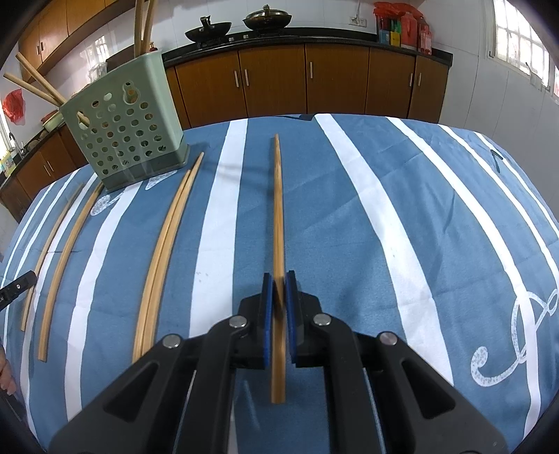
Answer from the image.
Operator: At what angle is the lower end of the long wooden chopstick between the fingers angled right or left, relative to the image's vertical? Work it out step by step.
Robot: Ends: lower (279, 403); upper (278, 134)
Result: 0 degrees
